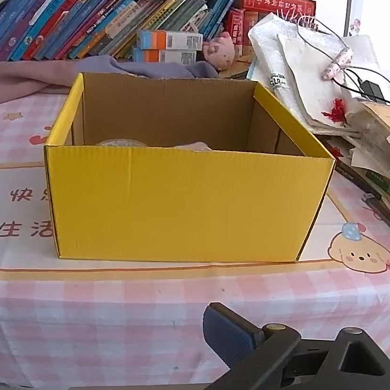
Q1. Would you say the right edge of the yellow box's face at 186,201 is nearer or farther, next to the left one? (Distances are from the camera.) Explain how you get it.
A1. Normal (right, down, forward): [0.14, 0.58, -0.80]
Result: farther

